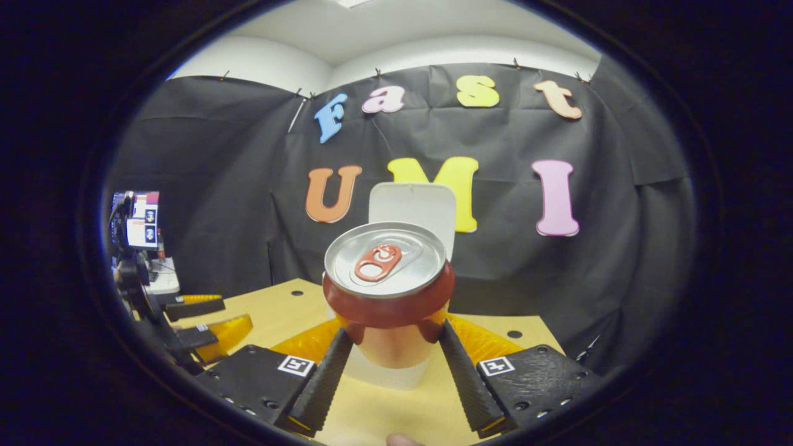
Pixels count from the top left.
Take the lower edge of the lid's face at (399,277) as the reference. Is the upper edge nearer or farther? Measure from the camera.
Farther
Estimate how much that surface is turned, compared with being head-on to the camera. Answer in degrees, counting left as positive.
4
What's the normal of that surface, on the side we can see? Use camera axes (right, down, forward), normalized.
(-0.07, -0.77, -0.64)
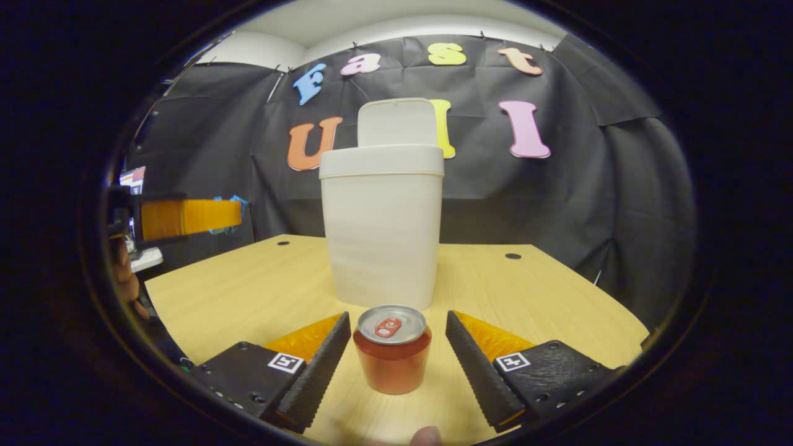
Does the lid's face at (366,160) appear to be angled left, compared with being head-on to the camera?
Yes
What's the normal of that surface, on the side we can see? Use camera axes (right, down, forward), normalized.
(-0.16, 0.17, -0.97)
